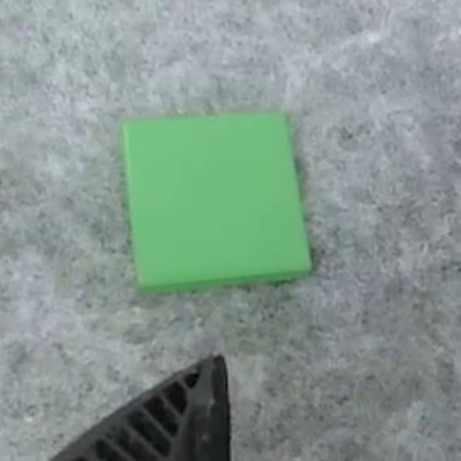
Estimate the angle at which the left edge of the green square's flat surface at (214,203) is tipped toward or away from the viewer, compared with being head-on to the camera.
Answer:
6° toward
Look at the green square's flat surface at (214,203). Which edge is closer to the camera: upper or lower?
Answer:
lower
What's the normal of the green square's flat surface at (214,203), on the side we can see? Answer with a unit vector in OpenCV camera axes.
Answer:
[0.12, -0.28, -0.95]
